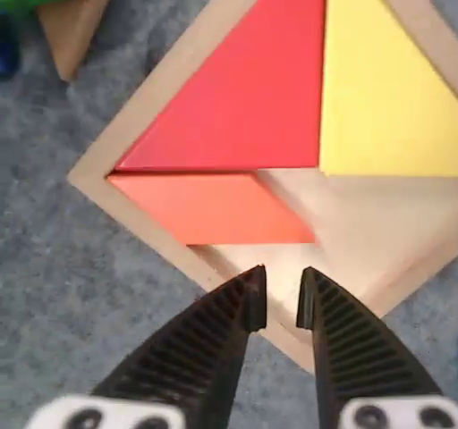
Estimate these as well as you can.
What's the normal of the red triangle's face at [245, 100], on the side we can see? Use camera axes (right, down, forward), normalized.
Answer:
(-0.14, 0.29, -0.95)
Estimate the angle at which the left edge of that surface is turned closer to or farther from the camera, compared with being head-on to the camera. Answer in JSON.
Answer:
{"direction": "farther", "degrees": 6}
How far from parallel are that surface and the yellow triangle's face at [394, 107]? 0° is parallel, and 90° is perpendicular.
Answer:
2°
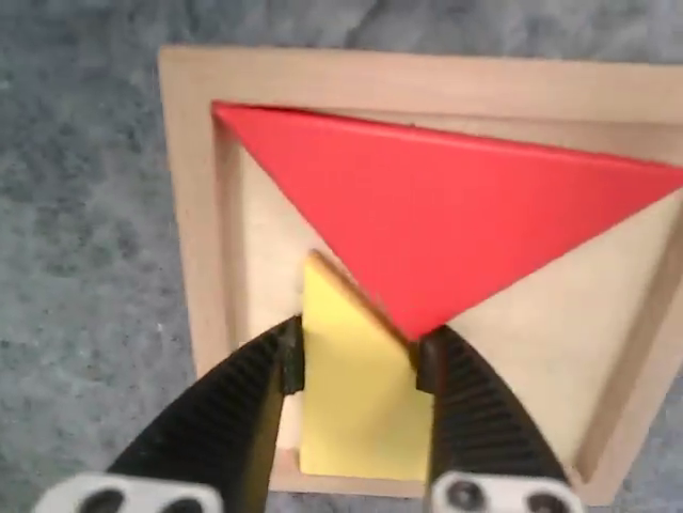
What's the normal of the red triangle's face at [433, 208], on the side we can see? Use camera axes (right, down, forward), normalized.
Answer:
(-0.08, 0.48, -0.87)
